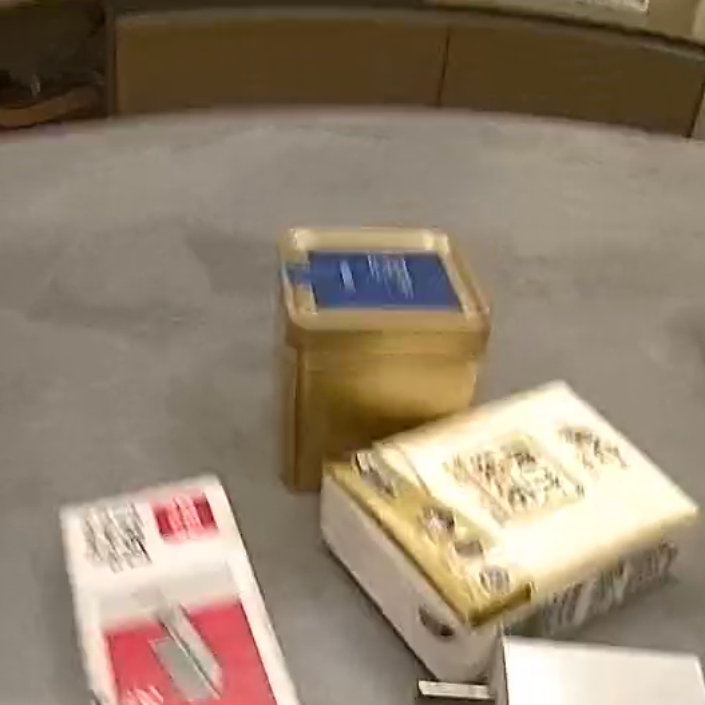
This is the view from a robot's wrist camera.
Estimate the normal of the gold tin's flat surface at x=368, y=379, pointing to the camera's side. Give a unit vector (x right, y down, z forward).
[0.12, 0.50, -0.86]
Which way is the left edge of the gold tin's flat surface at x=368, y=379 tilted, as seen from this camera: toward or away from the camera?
toward
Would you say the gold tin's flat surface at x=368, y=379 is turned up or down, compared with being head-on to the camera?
down
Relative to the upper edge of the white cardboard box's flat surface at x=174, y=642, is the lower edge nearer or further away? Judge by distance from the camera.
nearer
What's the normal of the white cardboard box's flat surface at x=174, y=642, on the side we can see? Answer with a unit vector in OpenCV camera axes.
[0.08, -0.84, -0.53]
